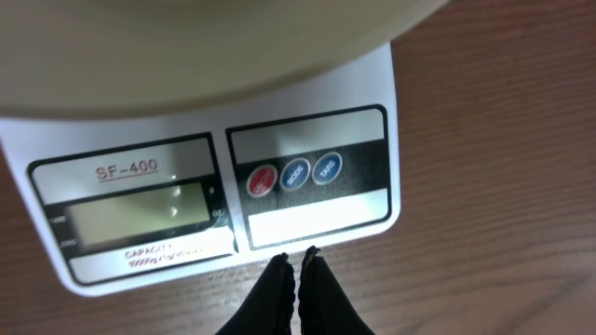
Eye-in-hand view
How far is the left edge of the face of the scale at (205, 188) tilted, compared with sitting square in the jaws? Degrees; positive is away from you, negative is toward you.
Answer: -10
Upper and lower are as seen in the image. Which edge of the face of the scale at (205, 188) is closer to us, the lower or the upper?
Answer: the upper edge
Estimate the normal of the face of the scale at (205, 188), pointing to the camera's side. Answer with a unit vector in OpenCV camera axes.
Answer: [0.17, 0.25, -0.95]
